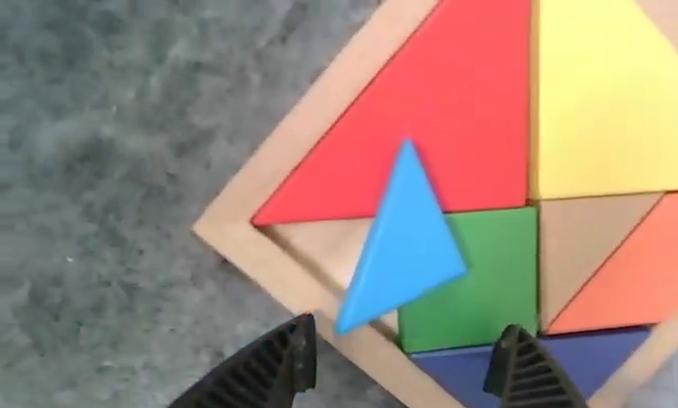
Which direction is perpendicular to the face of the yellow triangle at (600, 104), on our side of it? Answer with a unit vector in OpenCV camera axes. (0.05, 0.03, -1.00)
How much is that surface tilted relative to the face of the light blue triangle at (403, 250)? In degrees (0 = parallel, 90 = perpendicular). 2 deg
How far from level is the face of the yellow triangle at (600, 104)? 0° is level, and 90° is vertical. 2 deg
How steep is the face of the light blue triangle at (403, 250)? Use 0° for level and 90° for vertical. 2 deg
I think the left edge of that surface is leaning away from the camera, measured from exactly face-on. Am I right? nope
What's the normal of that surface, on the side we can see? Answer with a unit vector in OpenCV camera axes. (0.09, 0.02, -1.00)
